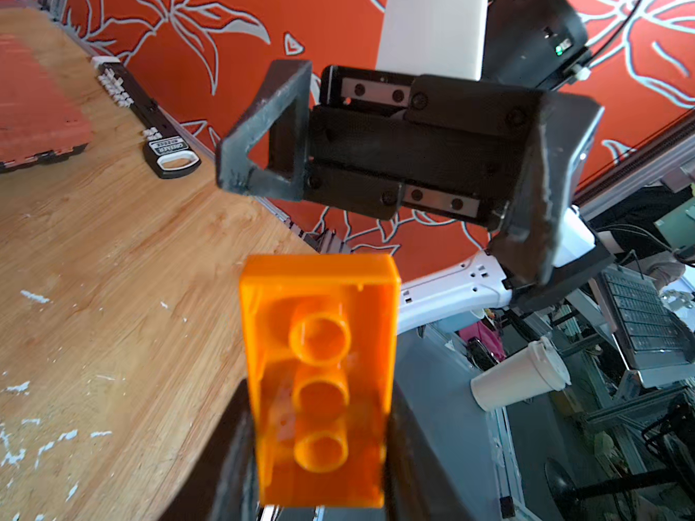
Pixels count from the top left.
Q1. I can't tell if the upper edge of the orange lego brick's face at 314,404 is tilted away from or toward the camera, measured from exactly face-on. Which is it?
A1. Toward the camera

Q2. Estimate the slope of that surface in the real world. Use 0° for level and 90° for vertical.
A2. 67°

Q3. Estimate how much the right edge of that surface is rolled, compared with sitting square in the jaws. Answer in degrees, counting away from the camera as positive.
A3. 0

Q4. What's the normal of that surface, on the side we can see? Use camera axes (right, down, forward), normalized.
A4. (0.08, 0.35, -0.93)

